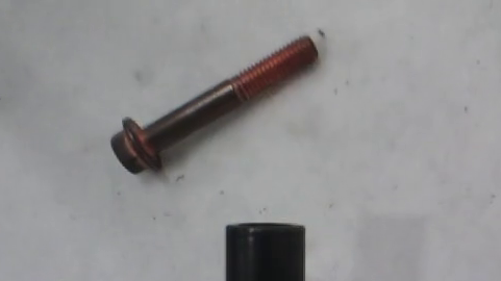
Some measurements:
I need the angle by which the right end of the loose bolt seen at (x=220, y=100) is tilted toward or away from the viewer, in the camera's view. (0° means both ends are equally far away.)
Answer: 0 degrees
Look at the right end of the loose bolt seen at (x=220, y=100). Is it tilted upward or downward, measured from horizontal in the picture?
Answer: up
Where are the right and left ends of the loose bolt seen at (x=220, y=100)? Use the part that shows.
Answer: (x=325, y=40) and (x=117, y=158)
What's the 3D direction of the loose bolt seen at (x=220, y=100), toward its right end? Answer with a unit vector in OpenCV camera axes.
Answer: [0.87, -0.48, 0.02]
